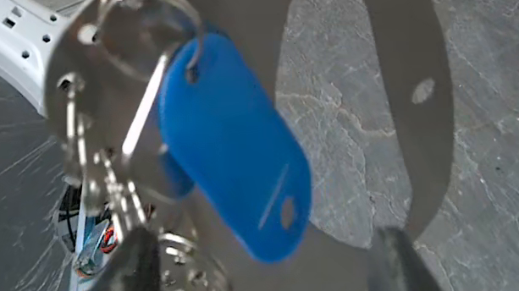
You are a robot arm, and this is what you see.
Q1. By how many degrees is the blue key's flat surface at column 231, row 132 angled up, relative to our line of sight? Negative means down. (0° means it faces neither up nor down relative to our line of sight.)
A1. -5

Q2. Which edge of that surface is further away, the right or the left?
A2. right

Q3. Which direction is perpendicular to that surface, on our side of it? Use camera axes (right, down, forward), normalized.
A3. (0.45, 0.10, -0.89)

